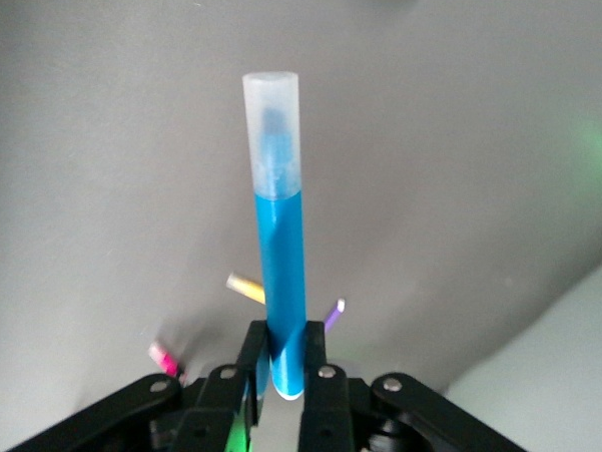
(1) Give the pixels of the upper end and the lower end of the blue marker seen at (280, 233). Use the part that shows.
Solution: (269, 72) and (292, 399)
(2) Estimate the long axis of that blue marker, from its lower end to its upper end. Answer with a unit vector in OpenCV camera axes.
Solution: [-0.04, -0.87, -0.48]
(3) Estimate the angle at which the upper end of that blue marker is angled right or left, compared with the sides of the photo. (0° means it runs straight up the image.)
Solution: left by 4 degrees
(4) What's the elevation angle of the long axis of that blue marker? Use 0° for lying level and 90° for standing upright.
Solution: 12 degrees
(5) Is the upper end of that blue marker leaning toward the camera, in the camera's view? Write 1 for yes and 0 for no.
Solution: 1
